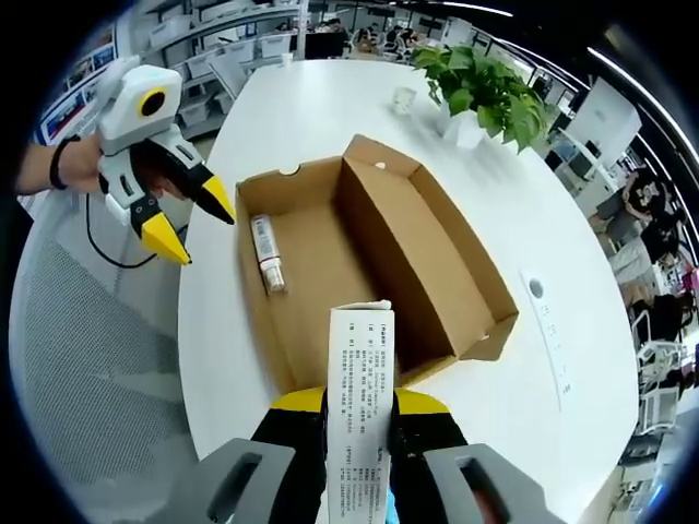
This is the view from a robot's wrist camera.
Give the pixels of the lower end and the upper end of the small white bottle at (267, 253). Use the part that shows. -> (278, 292) and (257, 215)
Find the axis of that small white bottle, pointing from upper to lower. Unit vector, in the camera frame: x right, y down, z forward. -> x=0.38, y=0.84, z=-0.37
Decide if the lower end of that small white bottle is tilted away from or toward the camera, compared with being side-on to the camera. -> Toward.
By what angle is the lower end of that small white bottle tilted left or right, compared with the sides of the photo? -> 15 degrees right.
